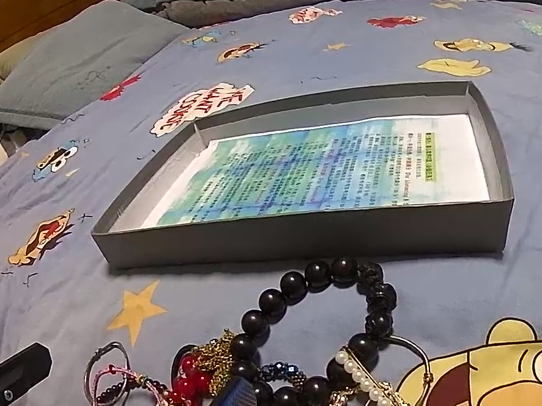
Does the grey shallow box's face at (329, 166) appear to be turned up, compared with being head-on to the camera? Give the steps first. Normal (right, down, forward): [-0.32, -0.78, -0.53]
Result: yes
